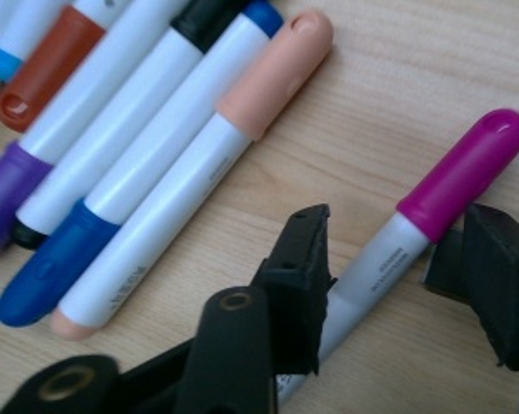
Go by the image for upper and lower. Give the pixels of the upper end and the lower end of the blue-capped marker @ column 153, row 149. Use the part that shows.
column 271, row 5 and column 9, row 325
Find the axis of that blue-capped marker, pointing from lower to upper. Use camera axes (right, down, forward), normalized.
x=0.60, y=-0.79, z=-0.13
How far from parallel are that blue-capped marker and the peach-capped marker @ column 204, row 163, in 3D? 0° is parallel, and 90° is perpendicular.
2 degrees.
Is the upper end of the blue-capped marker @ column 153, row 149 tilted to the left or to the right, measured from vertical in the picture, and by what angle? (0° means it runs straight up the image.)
39 degrees right.
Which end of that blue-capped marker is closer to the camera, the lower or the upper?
Upper.
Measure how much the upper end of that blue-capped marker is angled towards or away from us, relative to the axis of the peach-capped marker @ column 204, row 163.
2 degrees away.
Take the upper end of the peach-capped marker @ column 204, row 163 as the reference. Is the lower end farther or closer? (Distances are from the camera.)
Farther.
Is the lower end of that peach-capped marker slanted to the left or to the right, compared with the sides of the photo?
Left.
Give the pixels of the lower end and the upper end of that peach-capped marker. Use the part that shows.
column 63, row 336 and column 324, row 15
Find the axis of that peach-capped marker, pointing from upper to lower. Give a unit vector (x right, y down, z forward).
x=-0.61, y=0.78, z=0.17
